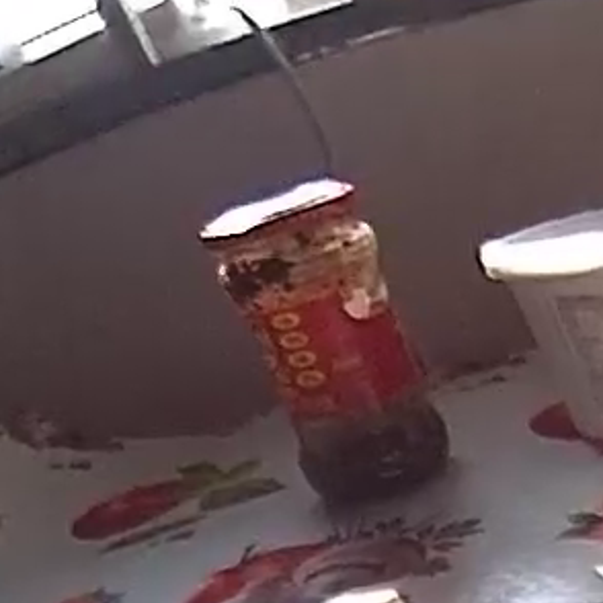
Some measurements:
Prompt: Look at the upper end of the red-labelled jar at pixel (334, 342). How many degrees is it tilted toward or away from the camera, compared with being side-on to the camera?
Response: 12° toward the camera

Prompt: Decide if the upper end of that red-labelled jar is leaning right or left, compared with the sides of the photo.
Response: left

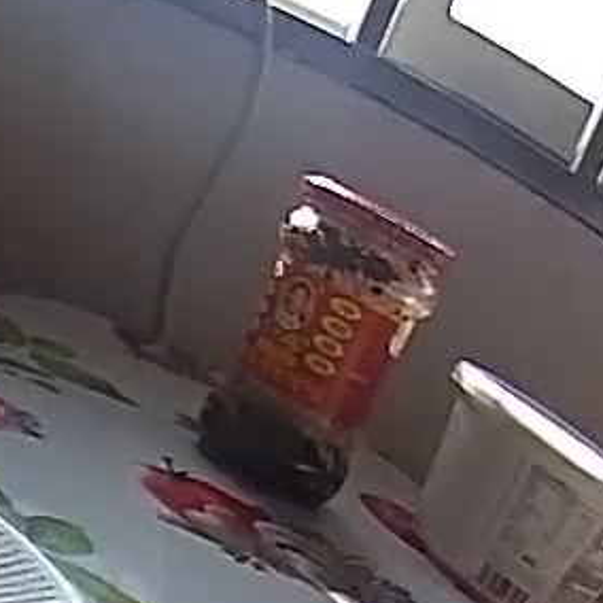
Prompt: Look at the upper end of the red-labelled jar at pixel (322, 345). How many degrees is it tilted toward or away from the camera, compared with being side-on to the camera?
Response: 7° toward the camera

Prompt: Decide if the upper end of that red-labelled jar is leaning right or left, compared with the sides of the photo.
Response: right

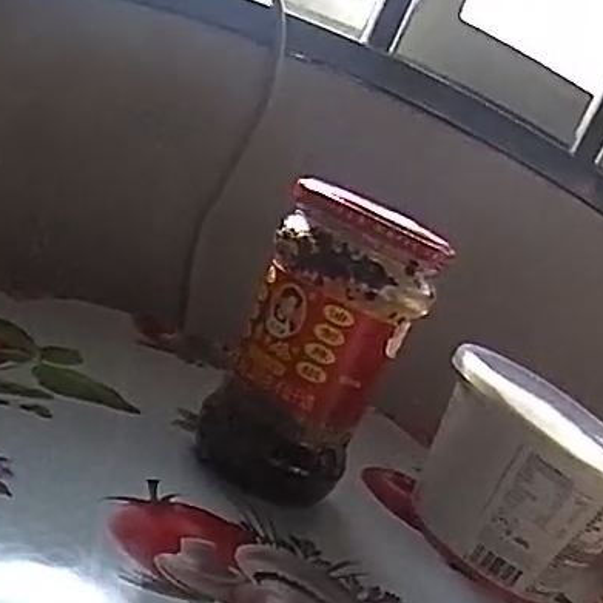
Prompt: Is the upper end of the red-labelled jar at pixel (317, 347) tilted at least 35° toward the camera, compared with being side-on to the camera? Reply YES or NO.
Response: NO

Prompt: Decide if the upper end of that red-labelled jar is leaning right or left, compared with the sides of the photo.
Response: right

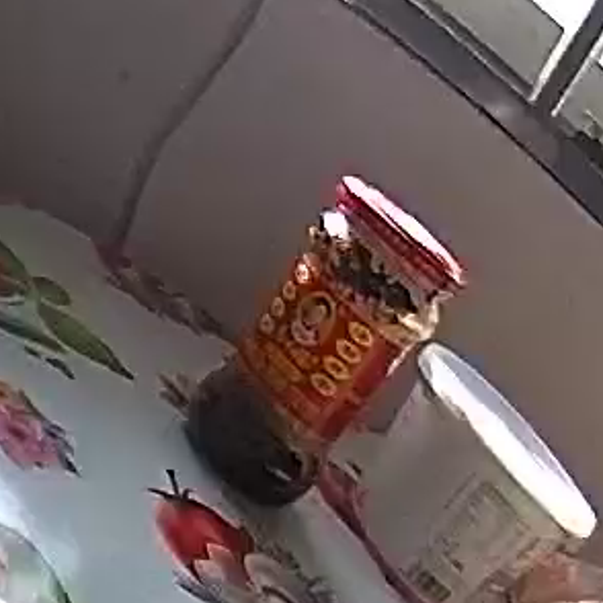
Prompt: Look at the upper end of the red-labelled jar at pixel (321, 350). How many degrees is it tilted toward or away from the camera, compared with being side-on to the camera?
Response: 12° toward the camera

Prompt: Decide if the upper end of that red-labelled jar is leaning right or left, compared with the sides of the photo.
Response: right

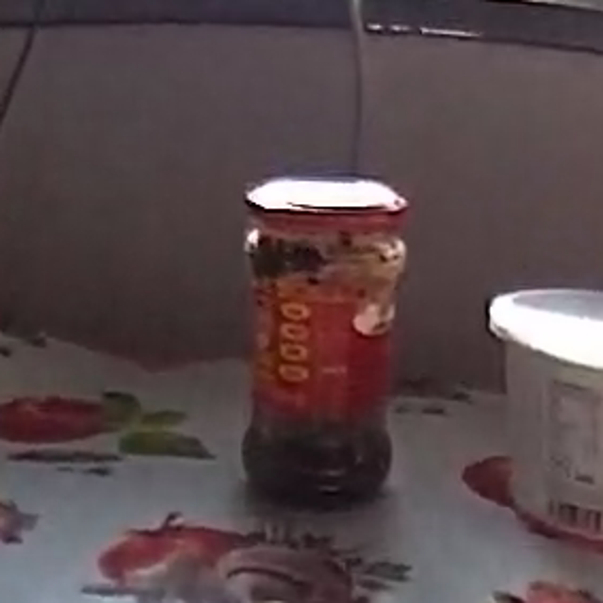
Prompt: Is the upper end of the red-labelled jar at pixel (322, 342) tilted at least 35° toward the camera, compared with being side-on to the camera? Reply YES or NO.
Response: NO

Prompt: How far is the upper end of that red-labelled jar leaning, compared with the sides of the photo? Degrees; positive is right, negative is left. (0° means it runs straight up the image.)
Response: 4

